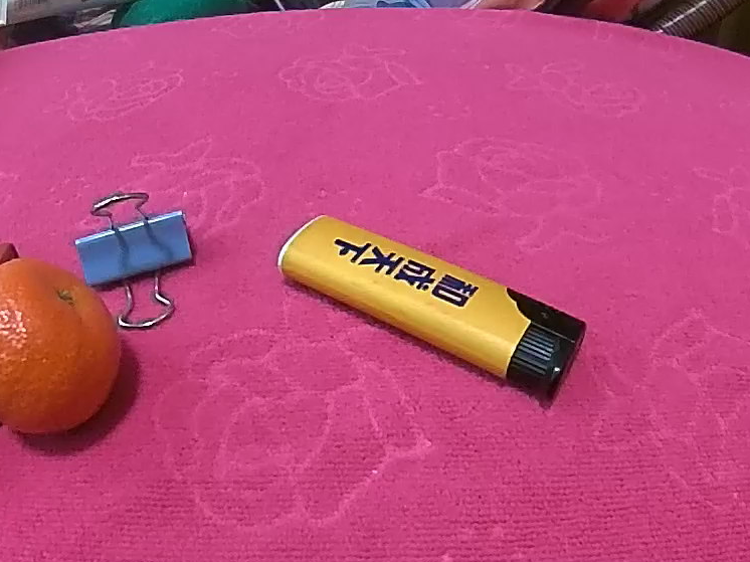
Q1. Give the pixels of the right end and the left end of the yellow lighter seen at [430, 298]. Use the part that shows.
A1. [568, 368] and [288, 233]

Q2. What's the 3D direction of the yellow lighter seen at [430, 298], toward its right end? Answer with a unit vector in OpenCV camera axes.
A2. (0.82, 0.39, -0.43)

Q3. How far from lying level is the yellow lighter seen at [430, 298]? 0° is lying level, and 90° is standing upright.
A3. 0 deg

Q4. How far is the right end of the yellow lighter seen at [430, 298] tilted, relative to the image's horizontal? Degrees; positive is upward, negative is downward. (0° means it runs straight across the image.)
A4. -26

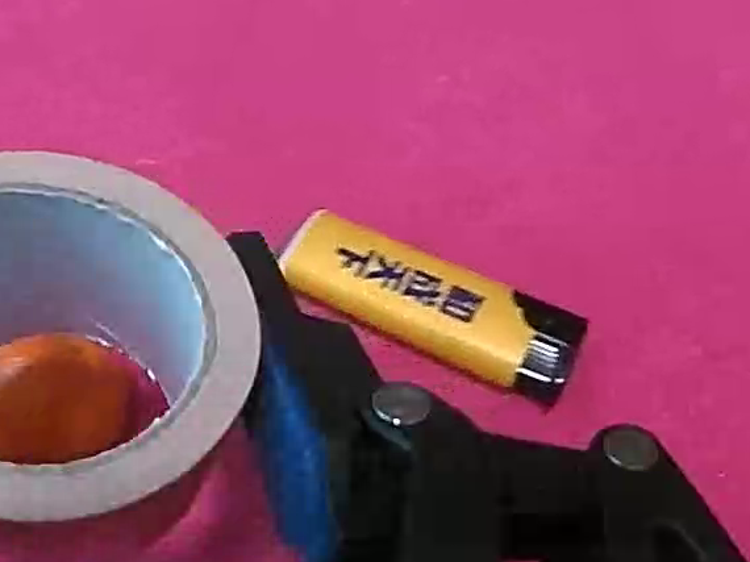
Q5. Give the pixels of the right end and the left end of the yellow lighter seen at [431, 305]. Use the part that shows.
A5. [572, 368] and [288, 239]

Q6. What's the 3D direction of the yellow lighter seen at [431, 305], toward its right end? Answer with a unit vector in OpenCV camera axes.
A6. (0.88, 0.42, -0.22)

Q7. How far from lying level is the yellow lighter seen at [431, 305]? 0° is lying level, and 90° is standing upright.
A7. 0 deg

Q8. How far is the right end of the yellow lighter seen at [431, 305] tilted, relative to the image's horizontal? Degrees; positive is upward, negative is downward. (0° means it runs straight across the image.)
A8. -24

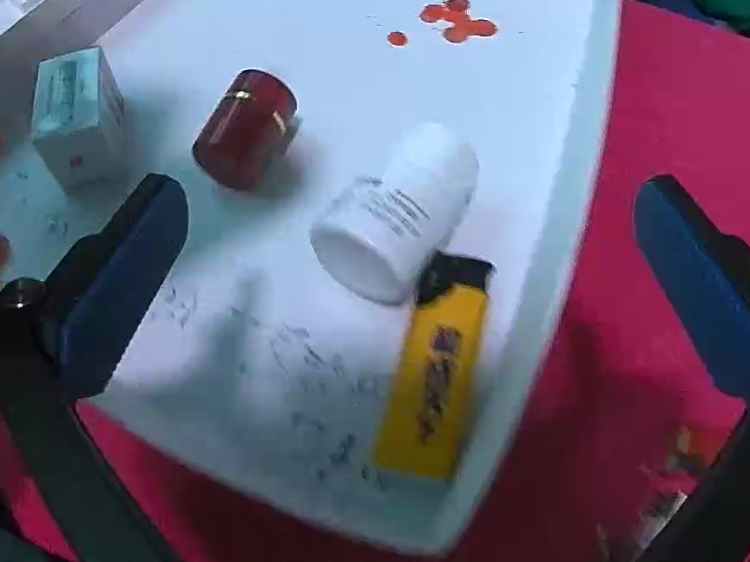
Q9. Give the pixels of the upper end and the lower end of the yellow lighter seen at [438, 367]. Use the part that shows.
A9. [462, 255] and [411, 476]

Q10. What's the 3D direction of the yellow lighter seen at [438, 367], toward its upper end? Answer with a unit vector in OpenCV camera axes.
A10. (0.26, -0.90, 0.36)

